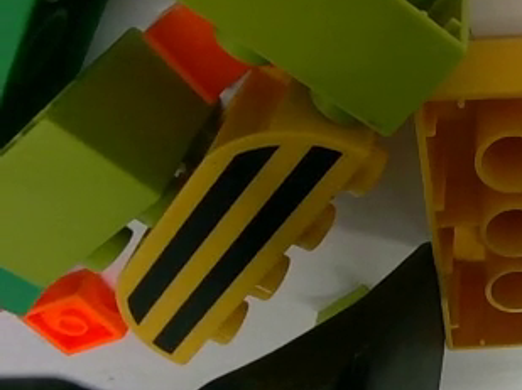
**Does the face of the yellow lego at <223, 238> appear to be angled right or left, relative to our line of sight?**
Left

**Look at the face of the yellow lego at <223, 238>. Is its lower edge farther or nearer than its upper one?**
Farther

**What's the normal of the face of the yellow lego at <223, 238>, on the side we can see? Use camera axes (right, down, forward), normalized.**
[-0.15, 0.61, -0.78]

